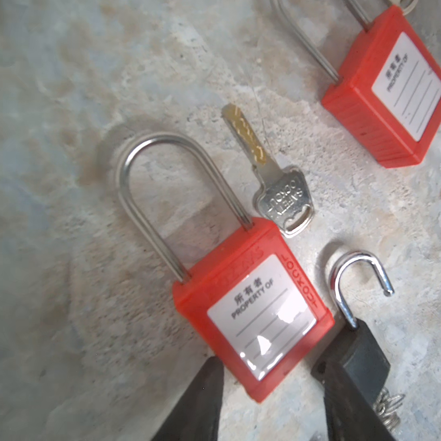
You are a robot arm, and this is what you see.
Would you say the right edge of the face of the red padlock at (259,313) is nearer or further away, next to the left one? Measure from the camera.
further away

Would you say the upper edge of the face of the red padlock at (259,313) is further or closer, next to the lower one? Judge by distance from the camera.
closer

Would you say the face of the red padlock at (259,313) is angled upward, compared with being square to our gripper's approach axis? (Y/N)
Y

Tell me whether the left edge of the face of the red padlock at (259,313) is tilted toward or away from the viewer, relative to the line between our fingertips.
toward the viewer

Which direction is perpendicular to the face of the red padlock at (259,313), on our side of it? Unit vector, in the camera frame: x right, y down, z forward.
x=0.19, y=0.09, z=-0.98

